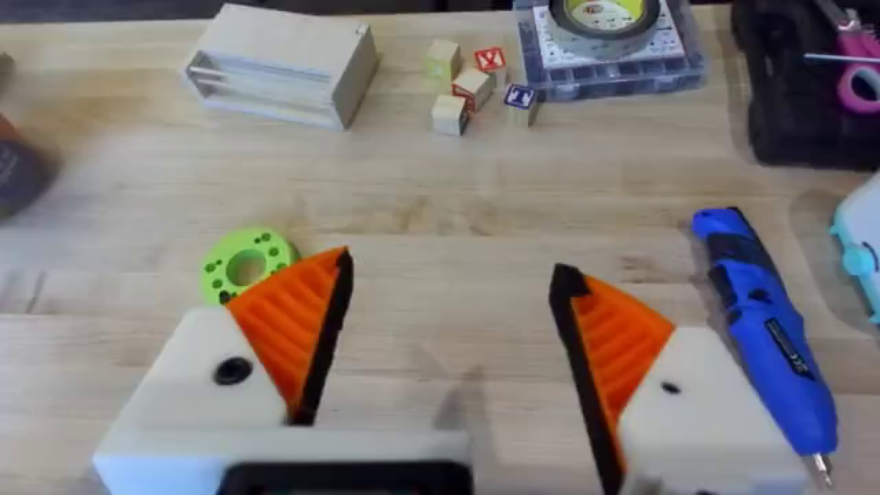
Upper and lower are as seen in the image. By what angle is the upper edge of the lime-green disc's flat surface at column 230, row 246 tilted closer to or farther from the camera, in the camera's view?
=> farther by 28 degrees
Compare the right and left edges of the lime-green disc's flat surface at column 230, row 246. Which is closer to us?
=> right
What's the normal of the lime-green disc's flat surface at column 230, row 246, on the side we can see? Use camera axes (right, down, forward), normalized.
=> x=-0.08, y=-0.43, z=-0.90
